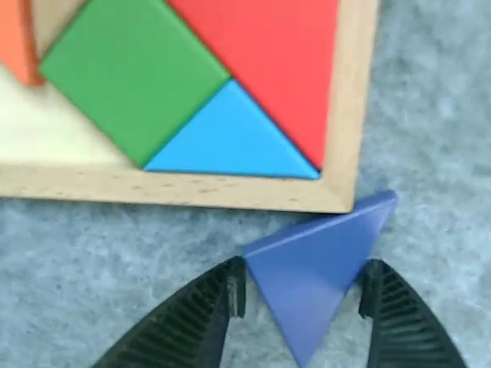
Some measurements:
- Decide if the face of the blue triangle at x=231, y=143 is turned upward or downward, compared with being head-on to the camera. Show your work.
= Normal (right, down, forward): x=-0.11, y=0.31, z=-0.94
Result: Downward.
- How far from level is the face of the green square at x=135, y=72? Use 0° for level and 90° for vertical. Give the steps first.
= Normal (right, down, forward): x=-0.10, y=0.32, z=-0.94
Up: x=-0.10, y=0.29, z=-0.95
Result: 1 degree.
